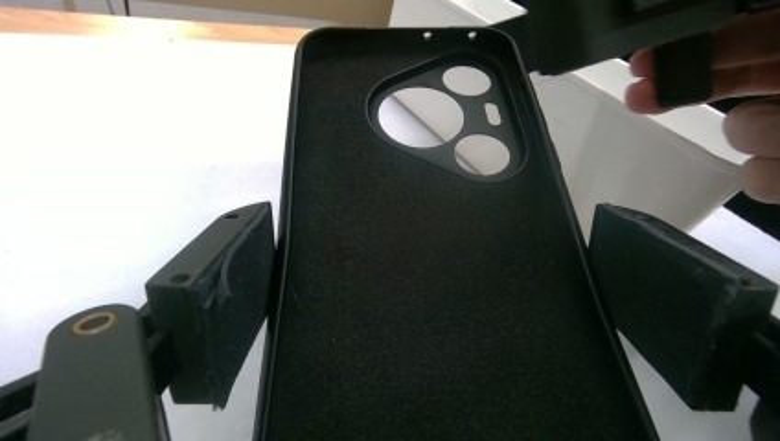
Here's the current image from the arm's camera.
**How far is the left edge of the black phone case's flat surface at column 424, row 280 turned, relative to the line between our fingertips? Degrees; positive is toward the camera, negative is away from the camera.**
2

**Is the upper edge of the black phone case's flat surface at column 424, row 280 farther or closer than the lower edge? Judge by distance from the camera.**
farther

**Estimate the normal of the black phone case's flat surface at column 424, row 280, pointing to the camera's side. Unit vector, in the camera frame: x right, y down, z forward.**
x=0.04, y=-0.45, z=-0.89

